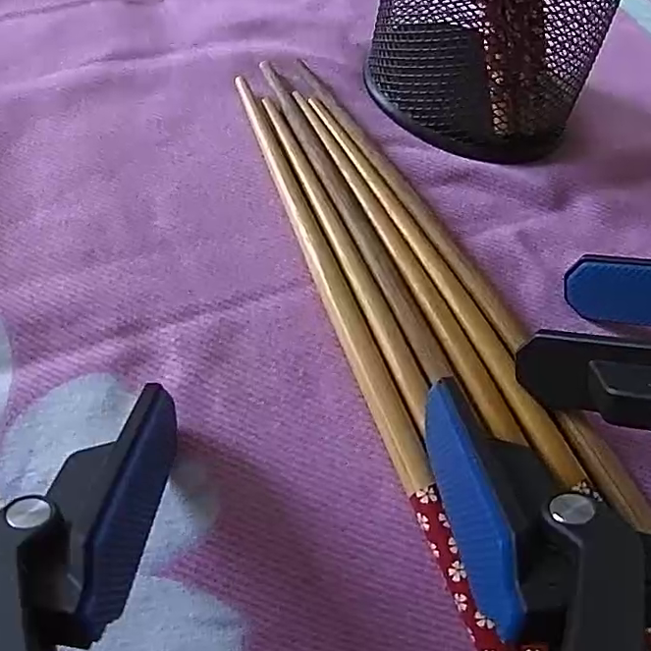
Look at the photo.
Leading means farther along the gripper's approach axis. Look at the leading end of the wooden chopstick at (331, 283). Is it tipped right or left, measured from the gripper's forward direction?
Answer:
Left.
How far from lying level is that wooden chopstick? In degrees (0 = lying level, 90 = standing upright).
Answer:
2°.
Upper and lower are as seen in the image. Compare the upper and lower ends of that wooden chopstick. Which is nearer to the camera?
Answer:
The lower end.
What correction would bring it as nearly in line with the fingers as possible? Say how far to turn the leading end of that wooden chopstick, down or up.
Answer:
Turn it down by 34°.
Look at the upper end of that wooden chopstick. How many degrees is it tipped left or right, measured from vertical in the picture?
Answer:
Left by 24°.
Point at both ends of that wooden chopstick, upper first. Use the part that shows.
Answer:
(238, 77) and (422, 490)
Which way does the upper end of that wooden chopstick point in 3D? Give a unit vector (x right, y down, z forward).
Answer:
x=-0.34, y=-0.80, z=0.49
